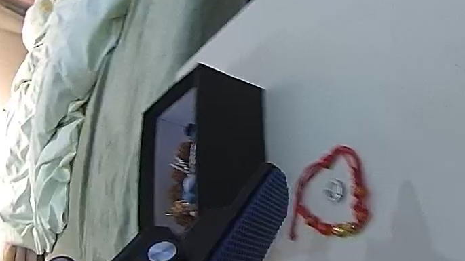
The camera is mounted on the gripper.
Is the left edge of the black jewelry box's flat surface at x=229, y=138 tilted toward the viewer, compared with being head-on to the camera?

Yes

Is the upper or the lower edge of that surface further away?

The upper edge

